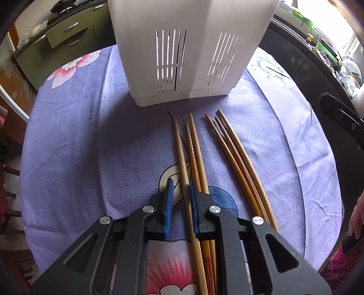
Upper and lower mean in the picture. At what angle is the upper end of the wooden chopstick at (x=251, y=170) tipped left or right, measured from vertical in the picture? 26° left
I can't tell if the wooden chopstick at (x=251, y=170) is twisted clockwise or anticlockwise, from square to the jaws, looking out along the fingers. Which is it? anticlockwise
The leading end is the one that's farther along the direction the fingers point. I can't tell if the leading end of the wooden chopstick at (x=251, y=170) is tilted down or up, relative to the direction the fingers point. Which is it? up
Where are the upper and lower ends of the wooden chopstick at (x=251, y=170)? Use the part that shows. (x=217, y=110) and (x=276, y=233)
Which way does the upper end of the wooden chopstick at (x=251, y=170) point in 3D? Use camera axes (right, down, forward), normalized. [-0.39, -0.86, 0.32]
